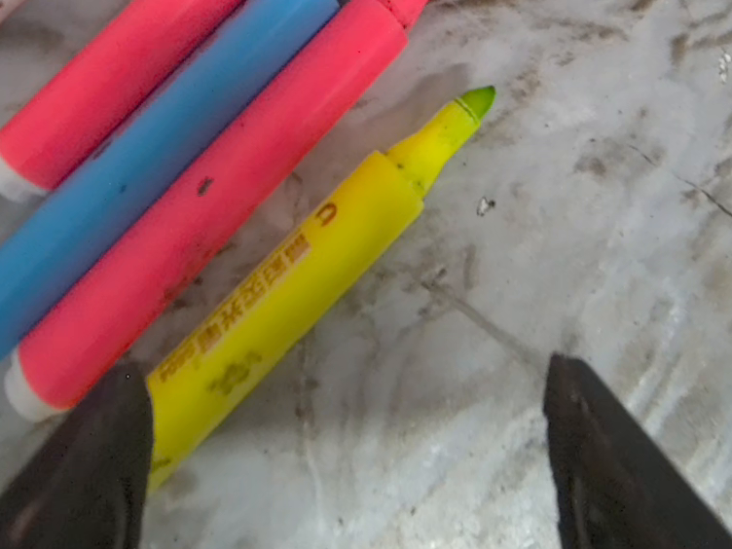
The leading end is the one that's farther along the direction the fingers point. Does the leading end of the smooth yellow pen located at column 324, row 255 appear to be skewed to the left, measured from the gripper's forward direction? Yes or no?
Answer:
no
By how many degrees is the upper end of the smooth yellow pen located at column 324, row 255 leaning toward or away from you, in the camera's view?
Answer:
4 deg toward me
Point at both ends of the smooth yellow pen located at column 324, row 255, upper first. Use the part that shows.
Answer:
column 489, row 84 and column 129, row 458
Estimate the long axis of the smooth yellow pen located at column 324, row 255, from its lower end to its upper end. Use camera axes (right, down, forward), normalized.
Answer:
(0.73, -0.68, -0.04)
